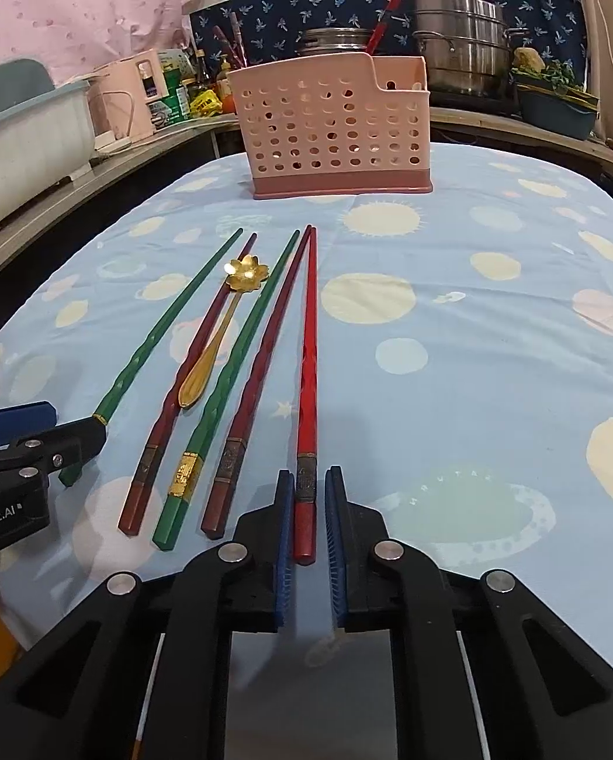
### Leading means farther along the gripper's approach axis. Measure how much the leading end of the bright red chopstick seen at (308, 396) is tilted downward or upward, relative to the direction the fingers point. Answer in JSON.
{"direction": "up", "degrees": 34}

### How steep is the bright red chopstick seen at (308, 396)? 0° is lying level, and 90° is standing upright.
1 deg.

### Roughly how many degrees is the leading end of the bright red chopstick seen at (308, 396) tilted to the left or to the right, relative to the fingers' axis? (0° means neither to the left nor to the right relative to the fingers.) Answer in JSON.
{"direction": "right", "degrees": 1}

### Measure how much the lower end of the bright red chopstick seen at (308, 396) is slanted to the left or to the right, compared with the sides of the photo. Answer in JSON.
{"direction": "left", "degrees": 2}

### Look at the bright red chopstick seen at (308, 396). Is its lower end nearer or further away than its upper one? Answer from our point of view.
Nearer.

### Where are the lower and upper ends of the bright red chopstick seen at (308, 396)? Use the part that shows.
(303, 565) and (313, 226)

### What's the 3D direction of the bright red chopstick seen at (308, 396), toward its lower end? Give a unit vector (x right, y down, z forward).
x=-0.03, y=0.73, z=-0.68

